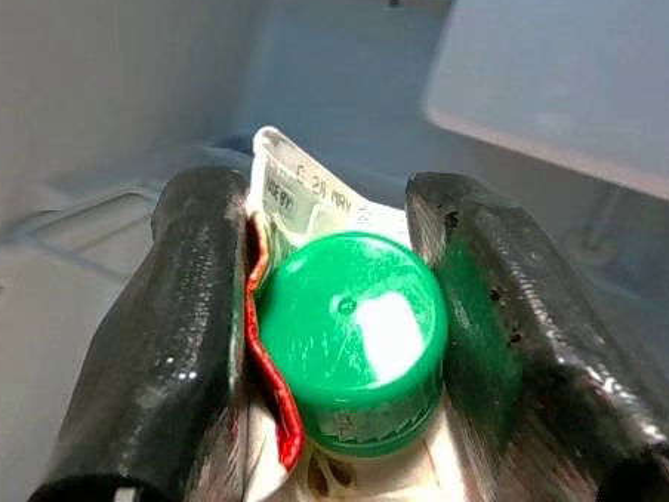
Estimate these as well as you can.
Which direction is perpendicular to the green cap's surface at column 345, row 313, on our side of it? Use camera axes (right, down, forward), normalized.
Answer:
[-0.05, -0.56, -0.83]
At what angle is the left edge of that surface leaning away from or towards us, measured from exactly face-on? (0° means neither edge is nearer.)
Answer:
2° away
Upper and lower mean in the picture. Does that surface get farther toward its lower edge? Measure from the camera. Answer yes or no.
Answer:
No
